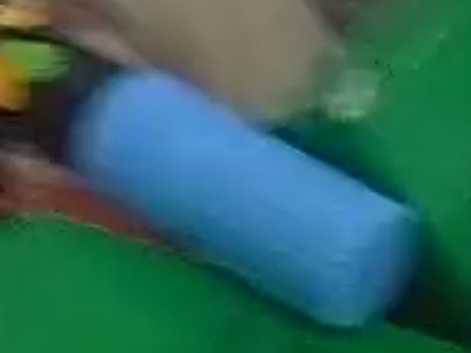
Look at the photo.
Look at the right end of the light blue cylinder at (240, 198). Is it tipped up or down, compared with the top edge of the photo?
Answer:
down
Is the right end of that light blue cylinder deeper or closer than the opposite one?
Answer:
closer
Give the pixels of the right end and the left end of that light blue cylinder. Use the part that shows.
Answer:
(398, 296) and (80, 103)
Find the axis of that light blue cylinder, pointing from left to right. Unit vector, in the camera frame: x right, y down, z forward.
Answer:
x=0.80, y=0.48, z=-0.35
